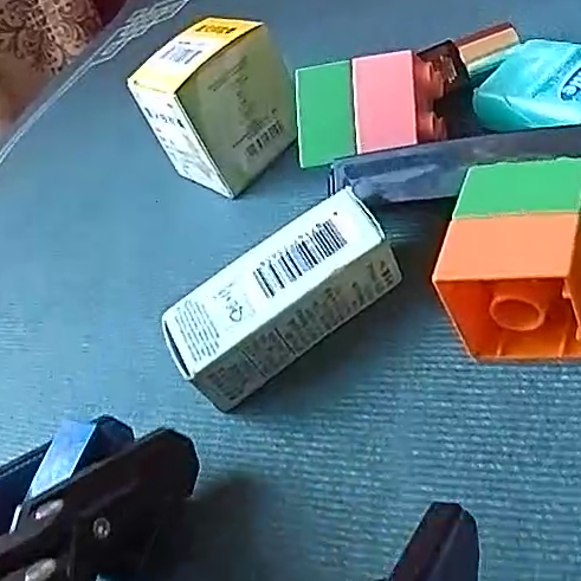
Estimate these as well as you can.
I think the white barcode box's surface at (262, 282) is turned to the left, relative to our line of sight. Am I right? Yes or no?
yes
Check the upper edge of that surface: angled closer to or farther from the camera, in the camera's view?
farther from the camera
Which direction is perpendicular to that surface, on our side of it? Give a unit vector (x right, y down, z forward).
(-0.37, -0.52, -0.77)
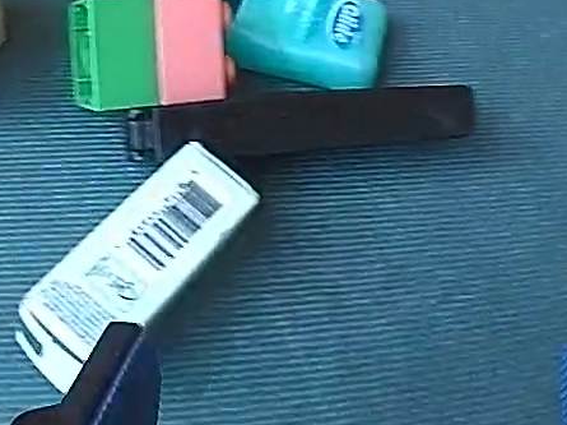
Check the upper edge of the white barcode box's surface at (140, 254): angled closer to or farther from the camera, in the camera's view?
farther from the camera
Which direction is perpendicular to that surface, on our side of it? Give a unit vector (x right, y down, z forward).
(0.31, -0.49, -0.82)
